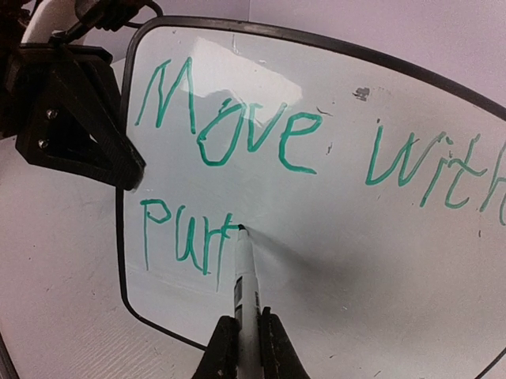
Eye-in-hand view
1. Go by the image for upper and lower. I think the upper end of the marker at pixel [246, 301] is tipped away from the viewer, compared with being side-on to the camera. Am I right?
Yep
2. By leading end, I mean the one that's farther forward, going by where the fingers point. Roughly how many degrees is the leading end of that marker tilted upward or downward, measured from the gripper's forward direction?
Up by 2°
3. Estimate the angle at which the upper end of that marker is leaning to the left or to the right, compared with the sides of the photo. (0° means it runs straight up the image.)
Left by 4°
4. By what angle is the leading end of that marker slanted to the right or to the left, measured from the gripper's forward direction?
Left by 3°
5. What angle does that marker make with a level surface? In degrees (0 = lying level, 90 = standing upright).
26°
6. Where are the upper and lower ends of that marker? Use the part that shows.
[241, 224] and [252, 378]
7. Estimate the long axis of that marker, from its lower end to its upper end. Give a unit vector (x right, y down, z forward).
[-0.07, -0.47, 0.88]
